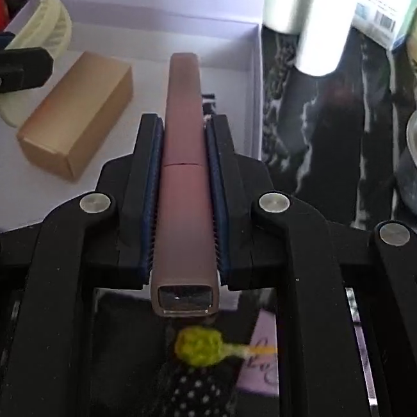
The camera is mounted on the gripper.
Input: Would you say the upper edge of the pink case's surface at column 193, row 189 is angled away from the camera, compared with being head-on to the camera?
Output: yes
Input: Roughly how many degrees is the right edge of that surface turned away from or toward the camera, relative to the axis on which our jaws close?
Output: away from the camera by 1 degree
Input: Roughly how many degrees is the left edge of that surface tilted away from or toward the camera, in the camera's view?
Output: toward the camera by 2 degrees
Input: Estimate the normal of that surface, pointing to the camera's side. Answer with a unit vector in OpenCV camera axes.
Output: (0.05, -0.63, -0.77)
